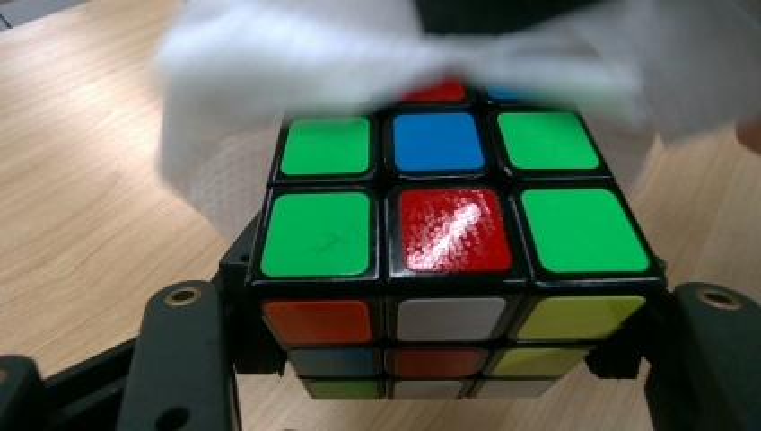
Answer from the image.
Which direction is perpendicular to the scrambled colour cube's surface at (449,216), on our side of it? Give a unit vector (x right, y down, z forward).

(-0.01, -0.57, -0.82)

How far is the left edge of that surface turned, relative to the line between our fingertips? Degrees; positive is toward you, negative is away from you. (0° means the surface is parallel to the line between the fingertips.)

-1

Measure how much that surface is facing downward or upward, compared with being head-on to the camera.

Up by 35°.

